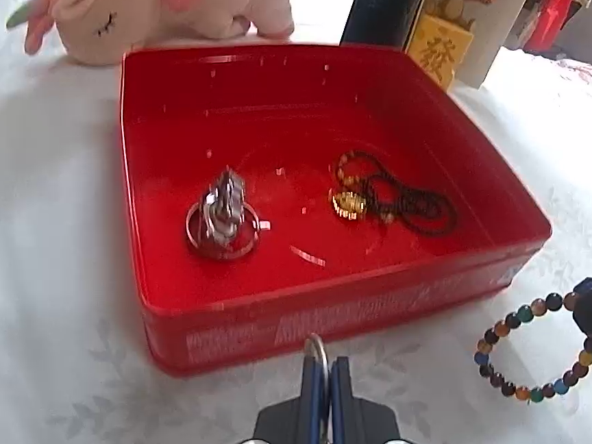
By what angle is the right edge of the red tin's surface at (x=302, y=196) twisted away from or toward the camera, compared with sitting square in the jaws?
12° away
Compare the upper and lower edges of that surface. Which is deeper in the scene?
Upper
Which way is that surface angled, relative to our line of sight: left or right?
Right
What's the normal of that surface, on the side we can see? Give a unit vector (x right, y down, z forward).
[0.18, -0.65, -0.74]
